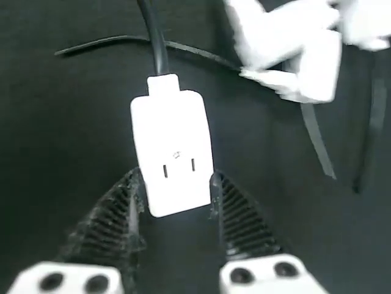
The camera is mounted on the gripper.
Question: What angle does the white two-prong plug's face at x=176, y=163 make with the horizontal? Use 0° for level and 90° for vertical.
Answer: 3°

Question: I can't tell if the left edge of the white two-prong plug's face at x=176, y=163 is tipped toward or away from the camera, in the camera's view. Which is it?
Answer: toward the camera

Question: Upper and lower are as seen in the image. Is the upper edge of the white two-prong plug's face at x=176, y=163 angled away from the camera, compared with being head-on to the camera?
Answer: no

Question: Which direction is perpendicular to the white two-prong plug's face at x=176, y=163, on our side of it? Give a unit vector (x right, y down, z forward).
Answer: (0.22, 0.14, -0.96)

